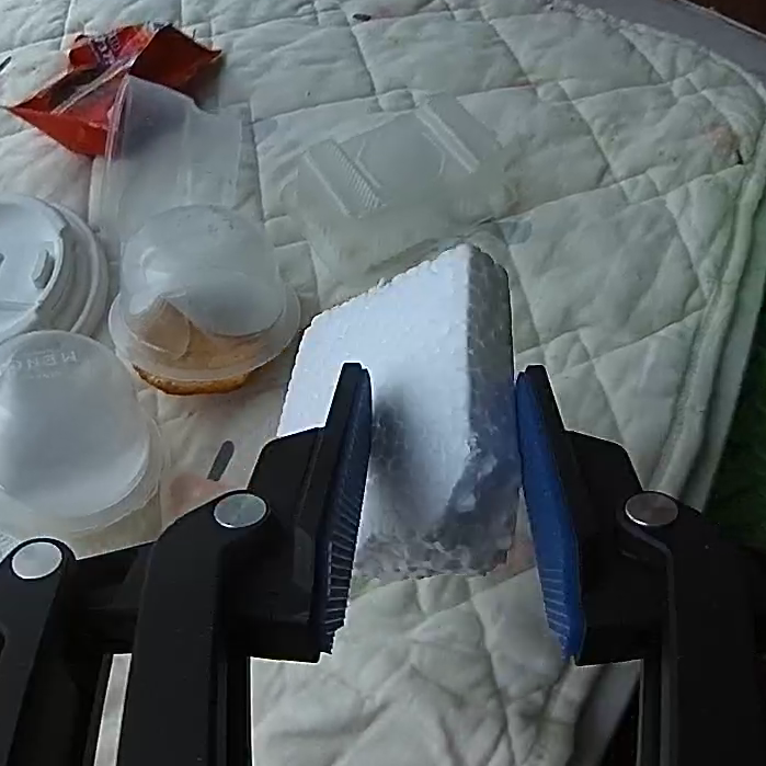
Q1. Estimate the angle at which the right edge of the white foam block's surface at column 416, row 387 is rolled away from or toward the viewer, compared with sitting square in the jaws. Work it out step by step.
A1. Normal (right, down, forward): [-0.68, -0.38, -0.63]
Line between the fingertips: [1.00, 0.01, -0.06]
Result: 40 deg toward.

